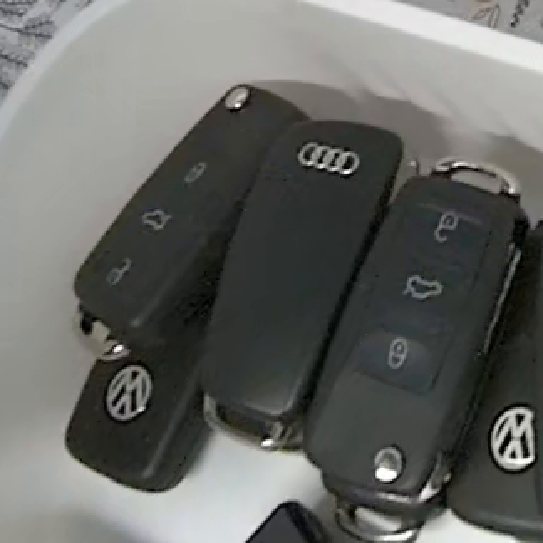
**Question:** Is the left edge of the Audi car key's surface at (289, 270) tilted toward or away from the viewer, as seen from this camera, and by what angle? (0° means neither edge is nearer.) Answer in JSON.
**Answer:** {"direction": "away", "degrees": 34}

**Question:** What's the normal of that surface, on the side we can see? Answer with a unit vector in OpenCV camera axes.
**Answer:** [-0.55, -0.23, -0.80]

